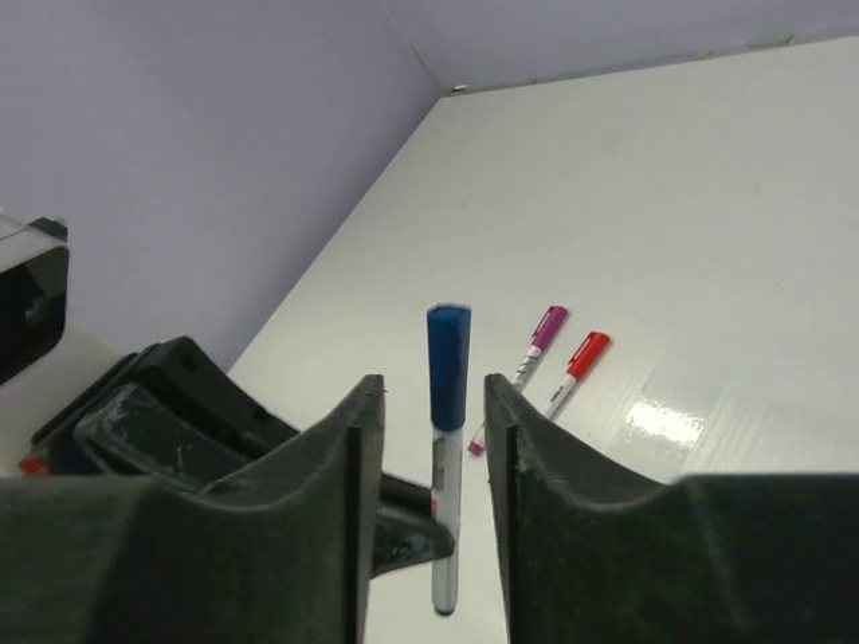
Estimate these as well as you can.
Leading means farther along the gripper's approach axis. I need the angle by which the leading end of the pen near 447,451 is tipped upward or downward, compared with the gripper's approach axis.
69 degrees up
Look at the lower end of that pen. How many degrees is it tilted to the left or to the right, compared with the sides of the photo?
0 degrees
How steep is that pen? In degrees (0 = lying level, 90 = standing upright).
52 degrees
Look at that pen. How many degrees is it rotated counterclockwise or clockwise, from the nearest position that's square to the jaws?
0 degrees
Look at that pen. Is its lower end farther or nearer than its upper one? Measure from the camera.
farther
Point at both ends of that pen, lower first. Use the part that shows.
446,615 and 448,305
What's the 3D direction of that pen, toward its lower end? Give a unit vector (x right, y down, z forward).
x=0.01, y=0.88, z=0.48
